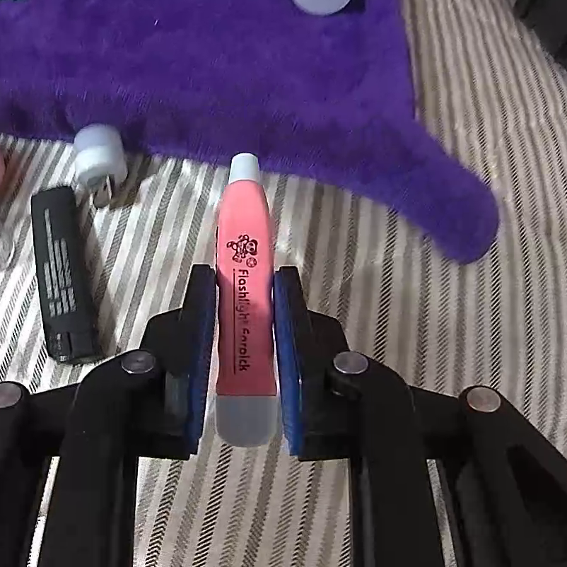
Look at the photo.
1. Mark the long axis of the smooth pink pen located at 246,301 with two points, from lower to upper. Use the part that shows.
249,447 and 243,154
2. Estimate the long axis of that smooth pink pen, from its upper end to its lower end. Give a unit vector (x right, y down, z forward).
(0.05, 0.98, -0.21)
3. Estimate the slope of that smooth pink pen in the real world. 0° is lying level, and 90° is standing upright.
6 degrees.
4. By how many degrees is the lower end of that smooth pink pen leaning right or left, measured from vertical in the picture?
Right by 1 degree.
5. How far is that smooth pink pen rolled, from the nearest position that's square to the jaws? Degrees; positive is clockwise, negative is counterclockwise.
-2
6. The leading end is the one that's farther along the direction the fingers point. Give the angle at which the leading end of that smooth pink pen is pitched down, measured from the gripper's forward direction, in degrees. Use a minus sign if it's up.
-48
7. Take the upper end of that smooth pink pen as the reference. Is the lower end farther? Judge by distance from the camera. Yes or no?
No.
